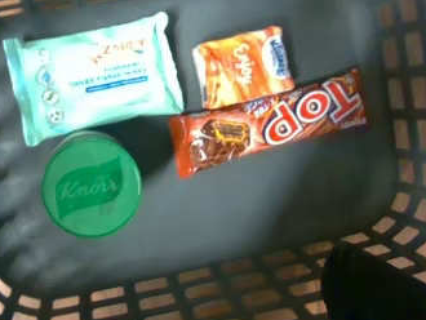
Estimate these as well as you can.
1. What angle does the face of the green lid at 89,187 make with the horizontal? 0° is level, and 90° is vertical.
2 deg
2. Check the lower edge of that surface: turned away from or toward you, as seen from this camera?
away
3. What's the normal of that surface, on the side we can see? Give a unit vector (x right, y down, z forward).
[0.31, 0.13, -0.94]
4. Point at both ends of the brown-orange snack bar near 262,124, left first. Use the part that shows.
172,150 and 365,95
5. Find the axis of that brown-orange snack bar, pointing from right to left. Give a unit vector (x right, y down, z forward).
[-0.93, 0.28, -0.26]
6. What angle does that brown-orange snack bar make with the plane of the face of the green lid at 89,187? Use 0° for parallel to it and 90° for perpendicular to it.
0 deg
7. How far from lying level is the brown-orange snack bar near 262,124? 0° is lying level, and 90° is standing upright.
1 deg
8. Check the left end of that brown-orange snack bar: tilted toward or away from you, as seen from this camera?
toward
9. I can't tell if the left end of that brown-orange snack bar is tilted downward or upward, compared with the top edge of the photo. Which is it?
down
